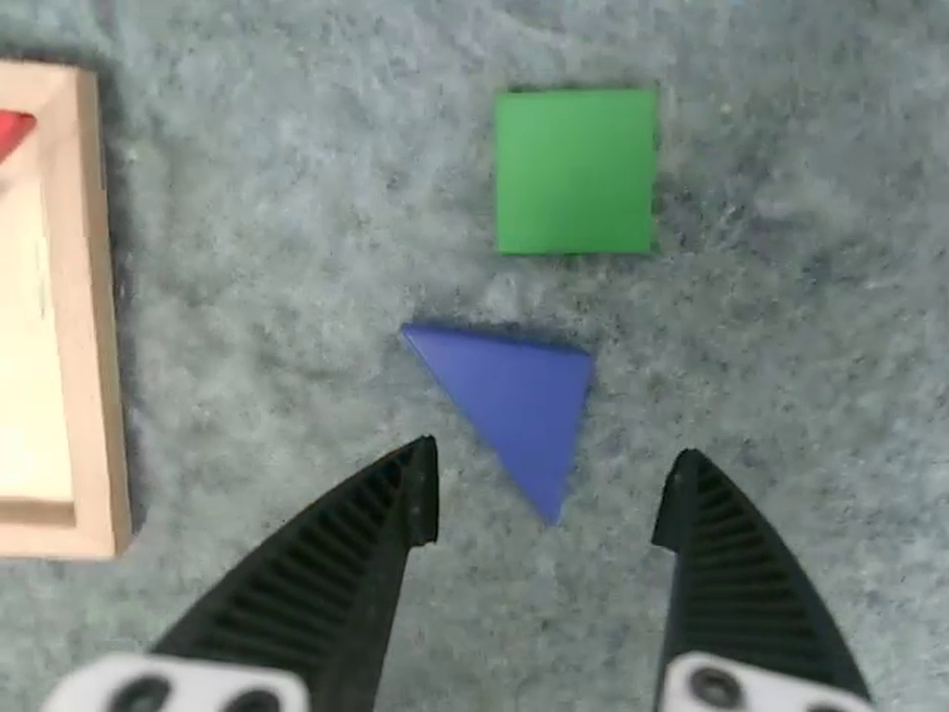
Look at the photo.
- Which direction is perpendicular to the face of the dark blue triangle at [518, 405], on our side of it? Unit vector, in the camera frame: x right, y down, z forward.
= x=-0.01, y=0.33, z=-0.94
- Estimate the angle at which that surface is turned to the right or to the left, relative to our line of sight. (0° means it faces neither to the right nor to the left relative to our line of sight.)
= Right by 3°.
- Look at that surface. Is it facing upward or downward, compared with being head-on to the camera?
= Down.
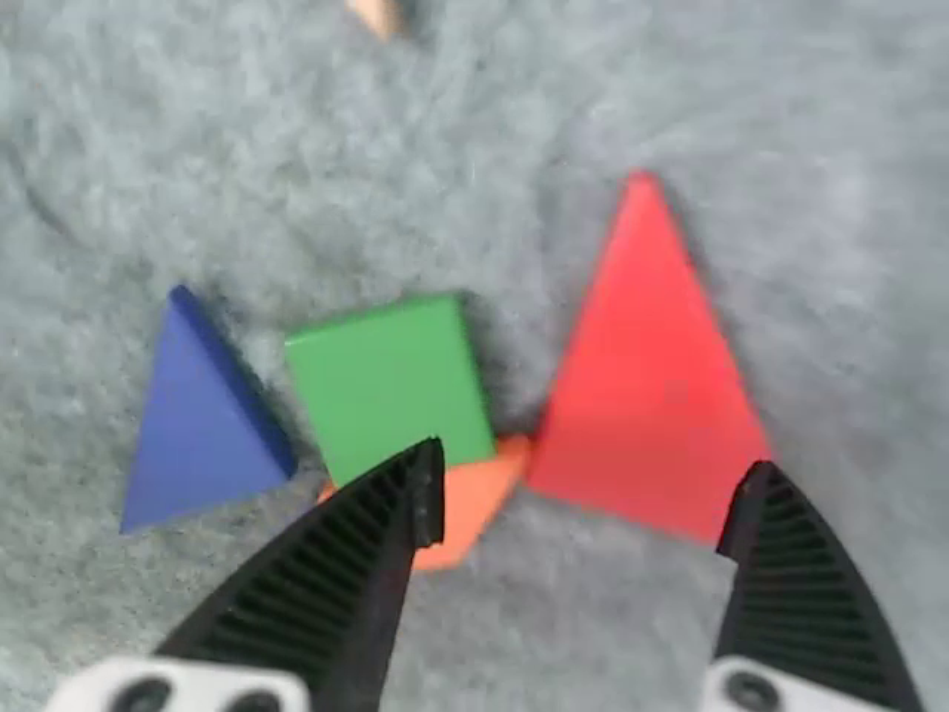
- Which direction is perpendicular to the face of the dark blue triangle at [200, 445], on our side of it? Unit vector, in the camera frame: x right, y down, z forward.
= x=-0.07, y=0.45, z=-0.89
